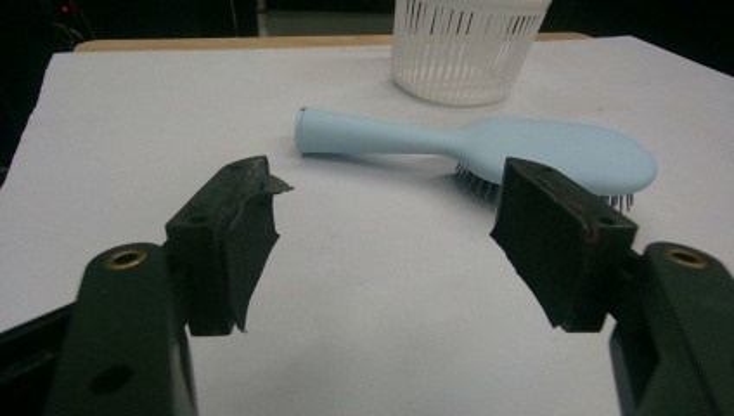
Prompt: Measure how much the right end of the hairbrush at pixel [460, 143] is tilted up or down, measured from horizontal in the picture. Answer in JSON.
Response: {"direction": "down", "degrees": 4}

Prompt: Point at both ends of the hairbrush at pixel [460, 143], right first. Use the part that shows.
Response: [660, 156] and [295, 133]

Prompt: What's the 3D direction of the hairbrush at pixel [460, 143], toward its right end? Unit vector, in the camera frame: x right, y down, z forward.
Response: [0.99, 0.09, -0.14]

